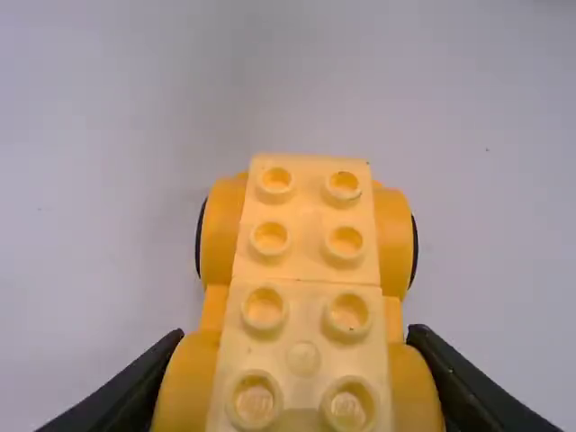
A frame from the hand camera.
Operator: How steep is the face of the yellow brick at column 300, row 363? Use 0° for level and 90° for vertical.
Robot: 1 deg
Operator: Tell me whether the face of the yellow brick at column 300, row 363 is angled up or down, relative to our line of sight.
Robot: up
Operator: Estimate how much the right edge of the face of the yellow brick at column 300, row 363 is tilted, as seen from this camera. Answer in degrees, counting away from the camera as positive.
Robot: 4
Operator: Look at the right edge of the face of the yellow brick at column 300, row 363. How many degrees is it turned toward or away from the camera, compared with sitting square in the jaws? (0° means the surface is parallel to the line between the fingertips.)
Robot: 3 deg away from the camera
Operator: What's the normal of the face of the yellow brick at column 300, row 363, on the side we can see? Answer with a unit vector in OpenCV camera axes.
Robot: (0.04, -0.55, -0.83)
